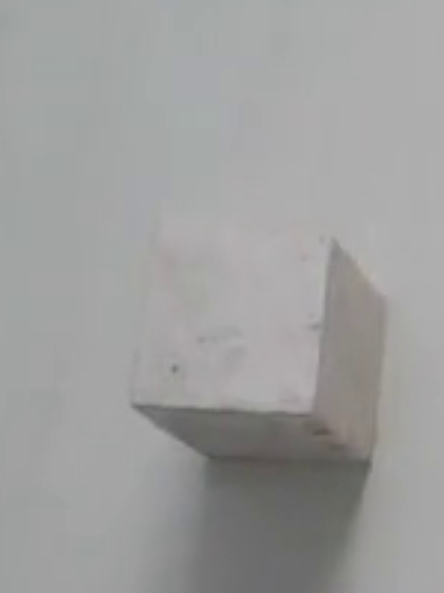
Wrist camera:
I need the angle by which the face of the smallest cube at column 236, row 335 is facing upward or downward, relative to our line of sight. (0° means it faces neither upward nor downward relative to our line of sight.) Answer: 22 deg up.
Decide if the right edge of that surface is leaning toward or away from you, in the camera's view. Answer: Toward.
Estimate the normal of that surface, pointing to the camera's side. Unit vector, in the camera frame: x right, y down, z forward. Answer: [-0.37, -0.38, -0.85]
